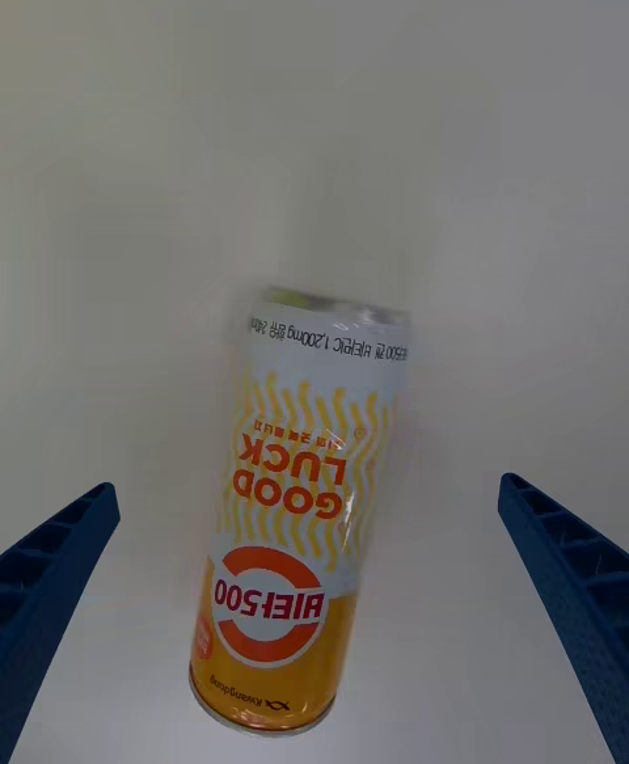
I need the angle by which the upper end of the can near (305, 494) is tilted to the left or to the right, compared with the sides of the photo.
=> to the right by 12°
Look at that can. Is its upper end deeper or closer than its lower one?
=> closer
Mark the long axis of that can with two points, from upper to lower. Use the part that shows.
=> (344, 300) and (256, 732)
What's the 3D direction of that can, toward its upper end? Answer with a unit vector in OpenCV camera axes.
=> (0.20, -0.97, -0.16)
